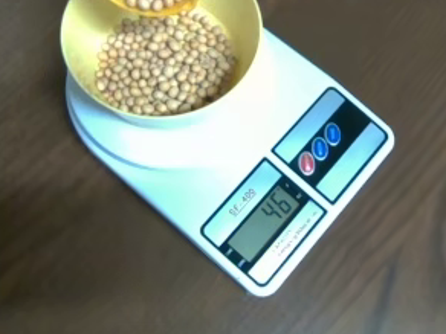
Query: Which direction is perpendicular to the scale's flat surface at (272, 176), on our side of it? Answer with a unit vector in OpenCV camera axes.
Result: (0.10, -0.29, -0.95)
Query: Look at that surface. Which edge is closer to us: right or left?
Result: Left.
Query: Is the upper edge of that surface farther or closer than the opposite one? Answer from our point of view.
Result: Farther.
